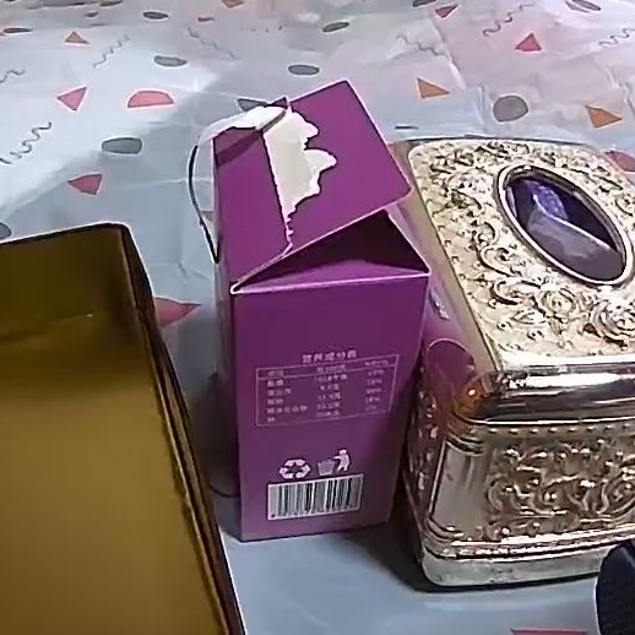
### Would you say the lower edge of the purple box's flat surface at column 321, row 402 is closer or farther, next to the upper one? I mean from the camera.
farther

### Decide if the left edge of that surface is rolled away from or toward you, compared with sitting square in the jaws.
toward me

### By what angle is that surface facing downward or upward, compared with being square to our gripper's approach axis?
21° downward

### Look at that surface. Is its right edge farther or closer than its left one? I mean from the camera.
farther

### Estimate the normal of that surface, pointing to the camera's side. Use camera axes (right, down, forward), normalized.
(0.20, 0.59, -0.78)

